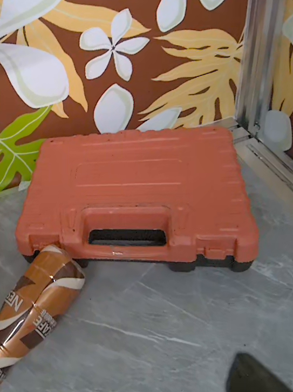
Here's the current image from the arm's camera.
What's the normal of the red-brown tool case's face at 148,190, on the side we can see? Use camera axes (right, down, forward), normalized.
(-0.04, -0.69, -0.72)
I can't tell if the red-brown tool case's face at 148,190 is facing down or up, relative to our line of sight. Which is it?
Up
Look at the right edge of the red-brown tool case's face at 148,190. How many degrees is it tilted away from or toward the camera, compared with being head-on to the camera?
Toward the camera by 3°
